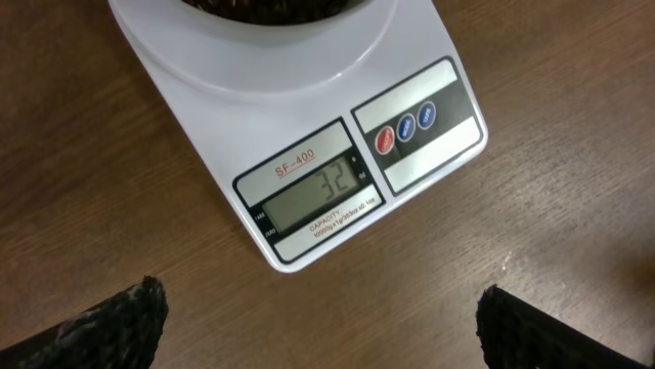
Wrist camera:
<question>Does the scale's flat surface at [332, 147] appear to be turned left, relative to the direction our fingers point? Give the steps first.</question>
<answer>Normal (right, down, forward): x=0.22, y=0.11, z=-0.97
Fingers: x=0.00, y=-0.44, z=0.90
Result: no</answer>
